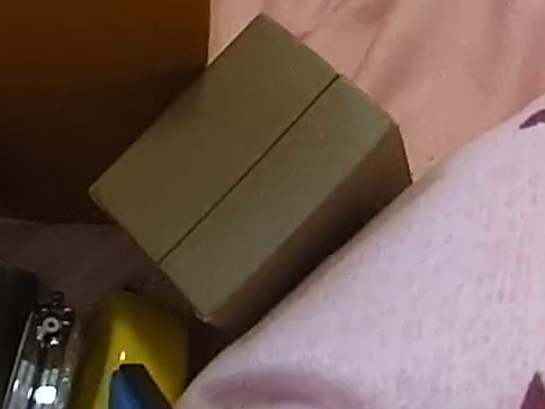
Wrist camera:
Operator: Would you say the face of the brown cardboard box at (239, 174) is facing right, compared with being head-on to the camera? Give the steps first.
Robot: Normal (right, down, forward): x=-0.20, y=-0.27, z=-0.94
Result: Nope
